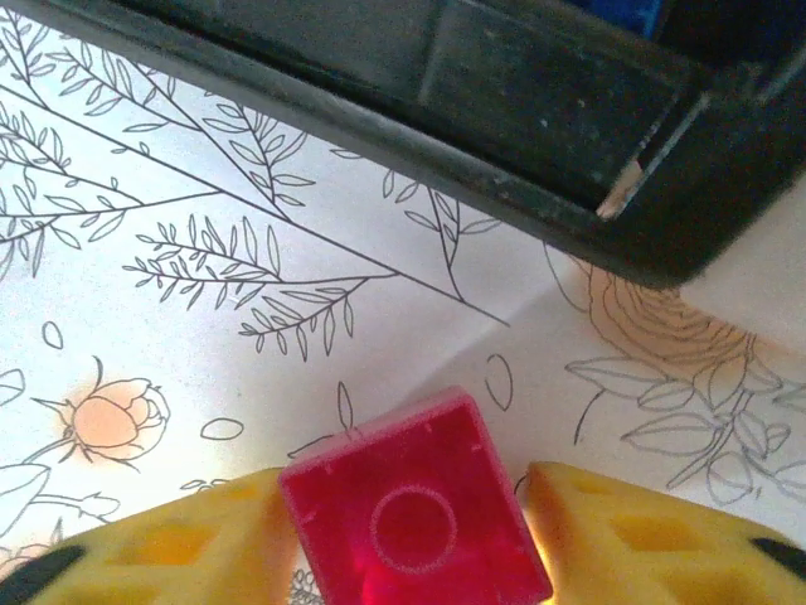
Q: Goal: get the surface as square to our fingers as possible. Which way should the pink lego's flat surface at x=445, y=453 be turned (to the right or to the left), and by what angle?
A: Turn it 1 deg right
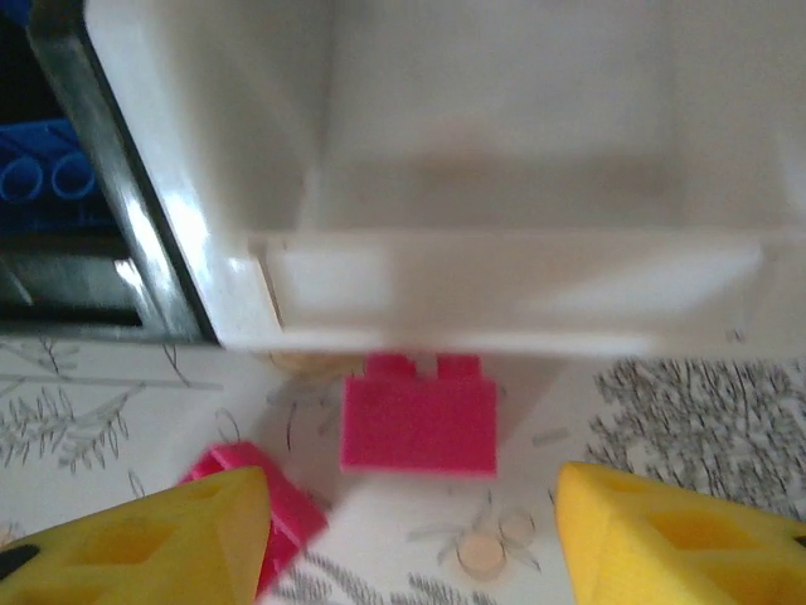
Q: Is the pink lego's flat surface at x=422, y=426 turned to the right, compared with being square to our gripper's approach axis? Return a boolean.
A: False
